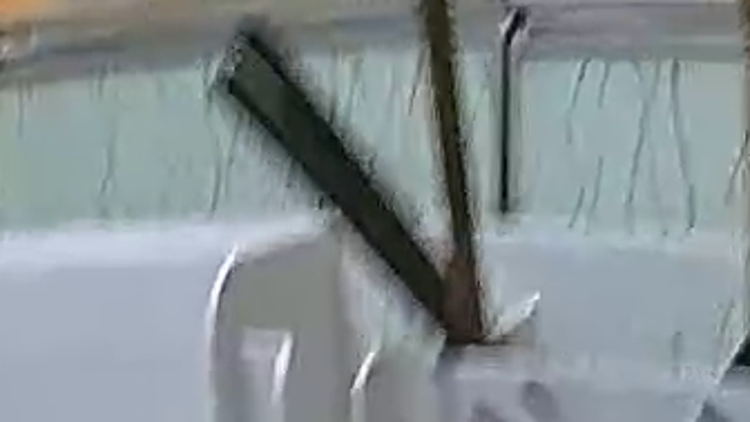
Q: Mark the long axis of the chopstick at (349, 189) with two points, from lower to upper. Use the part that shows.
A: (473, 345) and (221, 39)
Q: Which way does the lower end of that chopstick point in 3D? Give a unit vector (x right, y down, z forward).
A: x=0.58, y=0.75, z=0.32
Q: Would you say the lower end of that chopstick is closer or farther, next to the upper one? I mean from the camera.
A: farther
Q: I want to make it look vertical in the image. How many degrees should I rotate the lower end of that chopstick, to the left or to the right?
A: turn it to the left by 39°
